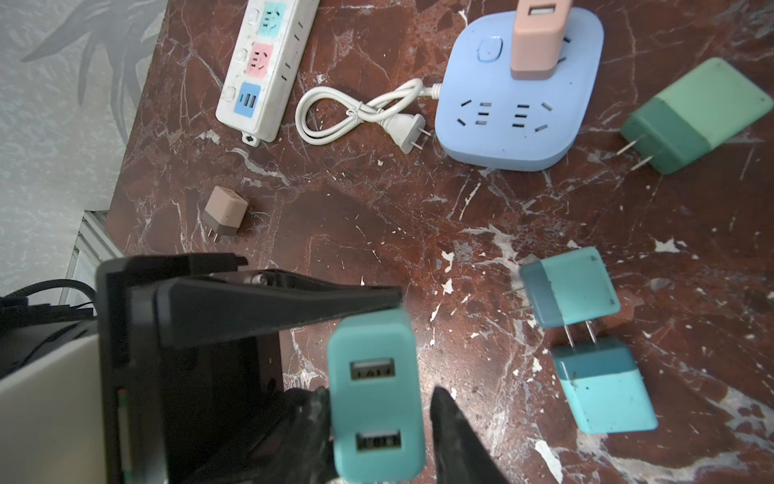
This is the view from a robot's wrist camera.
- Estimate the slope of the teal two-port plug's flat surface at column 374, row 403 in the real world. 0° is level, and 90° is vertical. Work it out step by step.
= Normal (right, down, forward): [0.01, -0.08, -1.00]
Up: [-0.39, -0.06, -0.92]
Result: 24°.
